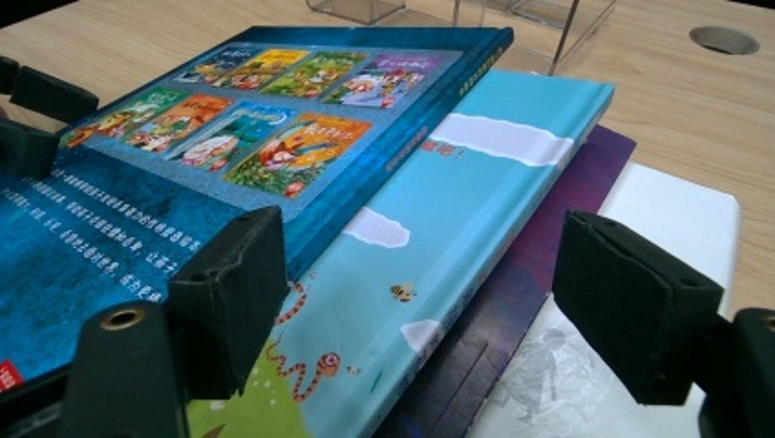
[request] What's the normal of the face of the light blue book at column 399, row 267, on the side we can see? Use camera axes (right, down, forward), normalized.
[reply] [-0.20, -0.70, -0.68]
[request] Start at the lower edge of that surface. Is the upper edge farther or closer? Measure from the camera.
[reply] farther
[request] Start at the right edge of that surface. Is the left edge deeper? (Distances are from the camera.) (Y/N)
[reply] Y
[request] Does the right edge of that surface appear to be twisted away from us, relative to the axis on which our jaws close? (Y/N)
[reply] N
